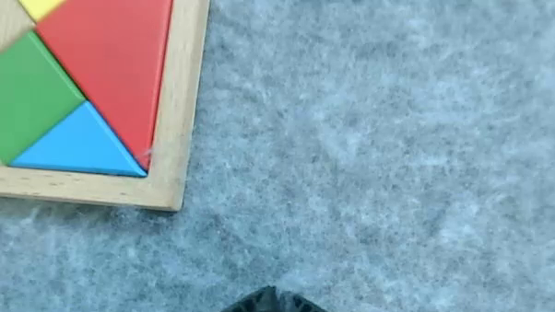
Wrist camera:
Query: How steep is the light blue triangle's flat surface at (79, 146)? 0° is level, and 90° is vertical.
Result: 2°
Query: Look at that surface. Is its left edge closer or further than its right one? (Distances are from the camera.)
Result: further
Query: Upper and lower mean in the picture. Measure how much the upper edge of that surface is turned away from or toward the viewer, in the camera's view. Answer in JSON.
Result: {"direction": "away", "degrees": 18}
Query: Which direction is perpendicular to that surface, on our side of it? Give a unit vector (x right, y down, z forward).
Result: x=-0.13, y=-0.26, z=-0.96
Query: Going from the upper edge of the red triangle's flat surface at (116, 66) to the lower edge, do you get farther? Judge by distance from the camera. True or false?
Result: false
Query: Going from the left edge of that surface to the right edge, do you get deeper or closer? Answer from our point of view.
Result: closer
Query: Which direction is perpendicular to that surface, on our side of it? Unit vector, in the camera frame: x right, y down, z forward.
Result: x=-0.11, y=-0.29, z=-0.95
